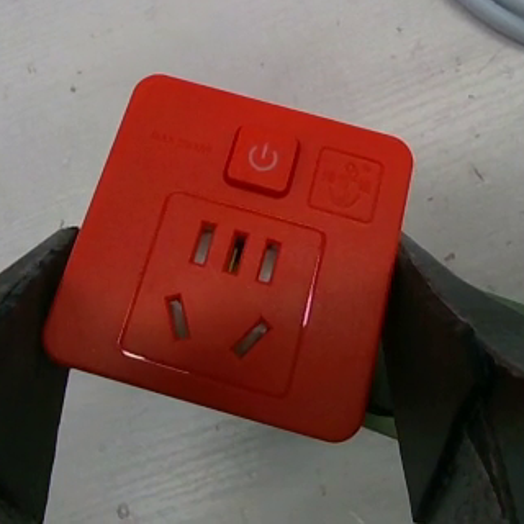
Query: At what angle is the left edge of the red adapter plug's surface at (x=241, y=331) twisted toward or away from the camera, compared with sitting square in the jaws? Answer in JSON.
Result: {"direction": "none", "degrees": 0}
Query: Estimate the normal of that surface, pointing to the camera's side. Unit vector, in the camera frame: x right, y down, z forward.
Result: x=0.01, y=-0.13, z=-0.99
